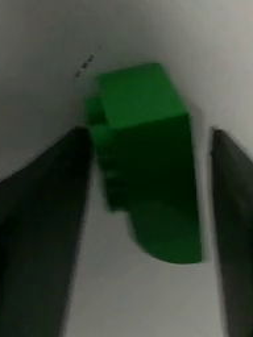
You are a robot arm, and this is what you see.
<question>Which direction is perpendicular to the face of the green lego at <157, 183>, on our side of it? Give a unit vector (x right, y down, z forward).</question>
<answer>x=0.17, y=0.55, z=-0.82</answer>
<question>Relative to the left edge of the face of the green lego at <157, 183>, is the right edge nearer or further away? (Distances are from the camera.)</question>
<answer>further away</answer>
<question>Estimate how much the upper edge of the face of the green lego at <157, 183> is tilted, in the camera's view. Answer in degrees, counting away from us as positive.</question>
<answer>-36</answer>
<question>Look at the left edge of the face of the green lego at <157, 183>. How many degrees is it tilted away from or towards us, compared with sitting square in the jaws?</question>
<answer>towards us by 14°</answer>
